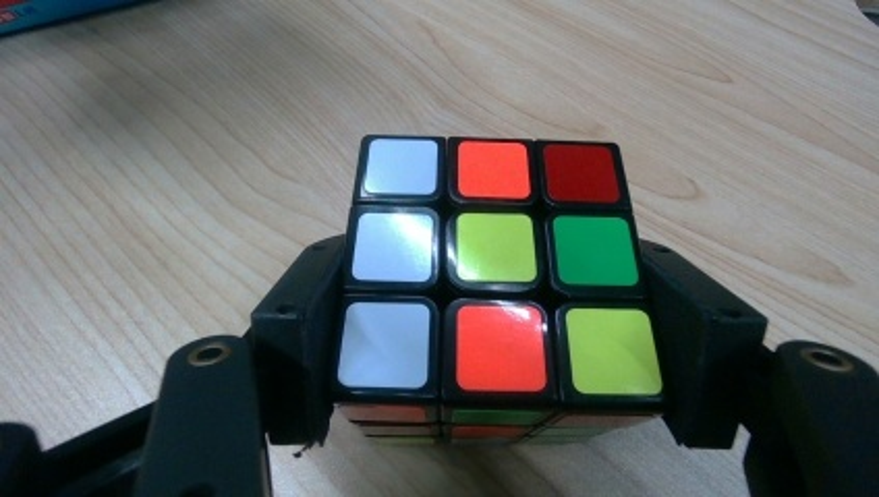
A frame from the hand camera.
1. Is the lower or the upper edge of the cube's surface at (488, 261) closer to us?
Lower
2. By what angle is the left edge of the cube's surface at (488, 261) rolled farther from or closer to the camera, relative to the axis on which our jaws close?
0 degrees
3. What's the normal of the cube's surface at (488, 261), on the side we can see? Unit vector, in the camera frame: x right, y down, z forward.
[0.00, -0.49, -0.87]
